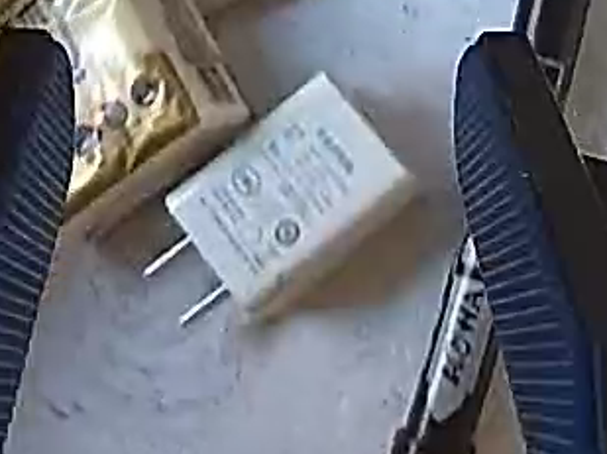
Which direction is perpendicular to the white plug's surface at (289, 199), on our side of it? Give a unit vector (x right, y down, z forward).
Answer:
x=-0.27, y=-0.03, z=-0.96
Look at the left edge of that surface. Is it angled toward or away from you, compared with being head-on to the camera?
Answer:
away
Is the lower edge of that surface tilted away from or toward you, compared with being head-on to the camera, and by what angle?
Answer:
3 deg toward
